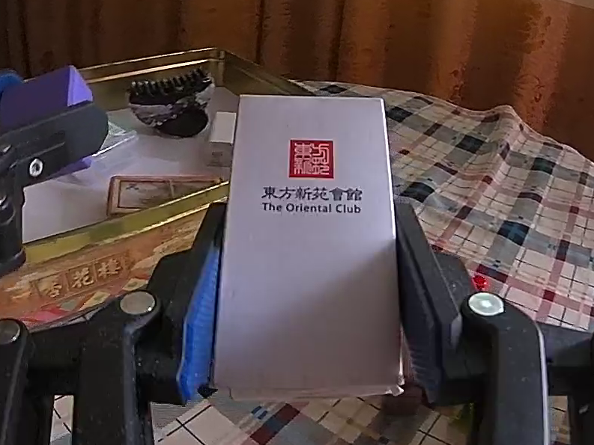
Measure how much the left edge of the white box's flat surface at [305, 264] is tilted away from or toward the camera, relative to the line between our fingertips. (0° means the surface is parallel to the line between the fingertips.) 1 degree toward.
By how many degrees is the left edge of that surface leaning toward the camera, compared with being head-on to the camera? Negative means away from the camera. 1
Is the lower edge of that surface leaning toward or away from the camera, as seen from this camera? Toward.
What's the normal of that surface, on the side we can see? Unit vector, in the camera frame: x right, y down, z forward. x=0.01, y=-0.34, z=-0.94
